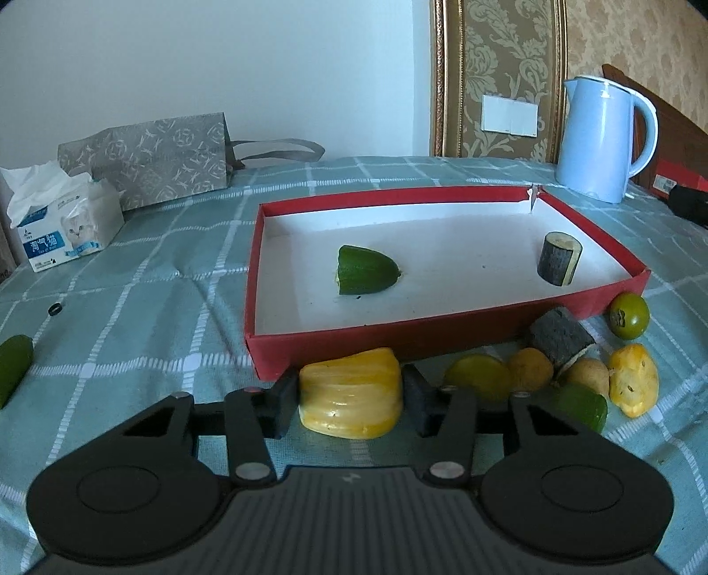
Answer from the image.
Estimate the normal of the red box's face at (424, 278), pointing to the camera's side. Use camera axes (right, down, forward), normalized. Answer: x=-0.01, y=-0.81, z=-0.58
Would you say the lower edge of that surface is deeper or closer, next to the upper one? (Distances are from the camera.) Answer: Closer.
